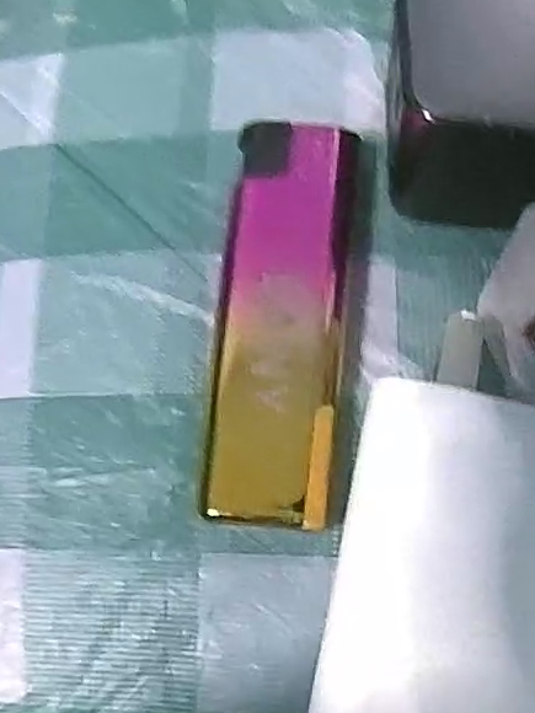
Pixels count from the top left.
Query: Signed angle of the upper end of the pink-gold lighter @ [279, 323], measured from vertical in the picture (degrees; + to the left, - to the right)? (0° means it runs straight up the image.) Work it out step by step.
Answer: Ends: upper [296, 123]; lower [264, 526]
Result: -5
